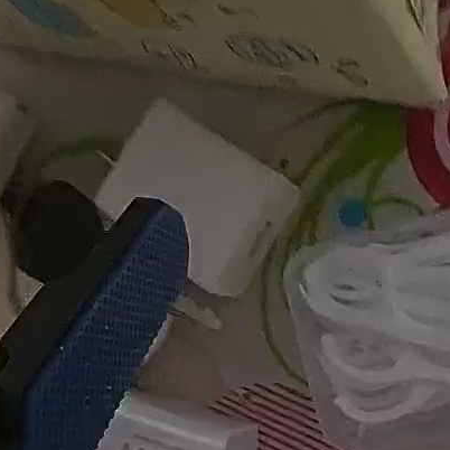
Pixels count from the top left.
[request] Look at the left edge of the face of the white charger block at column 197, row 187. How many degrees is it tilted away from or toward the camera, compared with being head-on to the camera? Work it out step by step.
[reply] Normal (right, down, forward): [-0.36, -0.16, -0.92]
Result: Away from the camera by 23 degrees.
